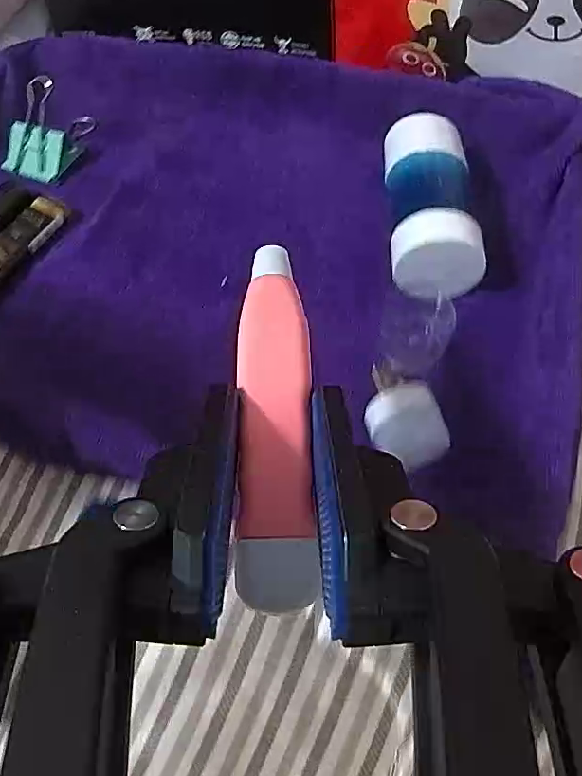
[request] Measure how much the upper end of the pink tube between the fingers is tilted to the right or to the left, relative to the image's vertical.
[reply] 0°
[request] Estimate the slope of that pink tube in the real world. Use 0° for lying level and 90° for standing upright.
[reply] 5°
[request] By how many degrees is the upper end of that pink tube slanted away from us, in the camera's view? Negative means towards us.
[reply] 20
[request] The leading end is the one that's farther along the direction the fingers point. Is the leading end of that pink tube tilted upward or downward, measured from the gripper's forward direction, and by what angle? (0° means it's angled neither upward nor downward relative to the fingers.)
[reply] Up by 40°
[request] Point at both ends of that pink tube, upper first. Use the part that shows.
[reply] column 274, row 245 and column 275, row 612
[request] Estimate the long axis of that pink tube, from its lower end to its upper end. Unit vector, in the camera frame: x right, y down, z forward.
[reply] [-0.02, -0.93, 0.38]
